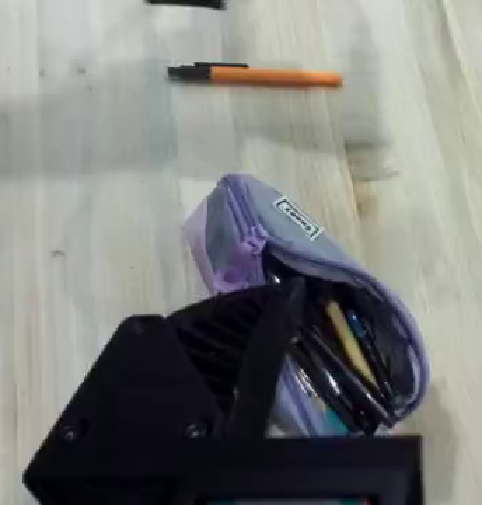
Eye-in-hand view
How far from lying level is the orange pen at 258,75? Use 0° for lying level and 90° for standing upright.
2 deg.
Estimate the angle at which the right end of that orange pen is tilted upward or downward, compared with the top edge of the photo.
Down by 3 deg.
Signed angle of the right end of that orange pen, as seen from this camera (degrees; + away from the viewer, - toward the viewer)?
5
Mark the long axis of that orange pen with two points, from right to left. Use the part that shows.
341,80 and 168,70
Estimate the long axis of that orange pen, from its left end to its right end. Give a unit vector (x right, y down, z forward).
(1.00, -0.06, 0.03)
